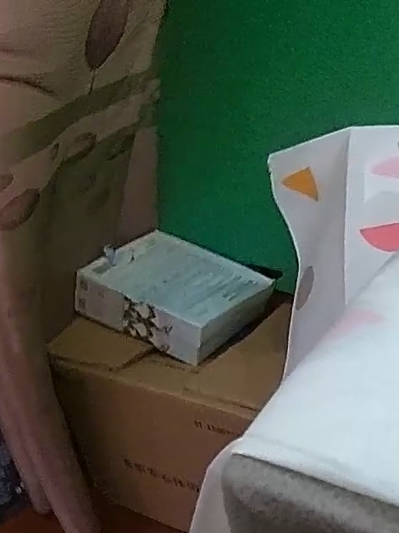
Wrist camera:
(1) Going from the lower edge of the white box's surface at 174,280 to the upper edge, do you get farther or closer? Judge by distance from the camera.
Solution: Farther.
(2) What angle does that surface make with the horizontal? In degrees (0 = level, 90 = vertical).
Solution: 13 degrees.
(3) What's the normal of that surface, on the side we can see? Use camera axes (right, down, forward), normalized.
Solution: (0.11, -0.86, -0.50)
